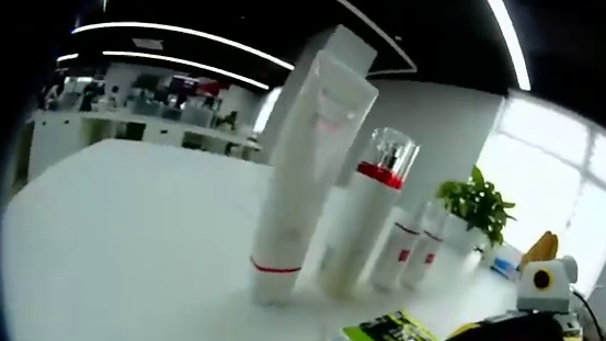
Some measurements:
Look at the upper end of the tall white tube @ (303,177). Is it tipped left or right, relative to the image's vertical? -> right
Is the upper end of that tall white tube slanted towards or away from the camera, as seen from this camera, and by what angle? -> towards by 7 degrees
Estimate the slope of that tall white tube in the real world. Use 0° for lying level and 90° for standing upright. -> 87 degrees
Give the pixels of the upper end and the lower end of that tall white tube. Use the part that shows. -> (353,58) and (269,304)
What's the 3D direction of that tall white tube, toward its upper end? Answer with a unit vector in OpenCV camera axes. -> x=0.31, y=-0.95, z=-0.06
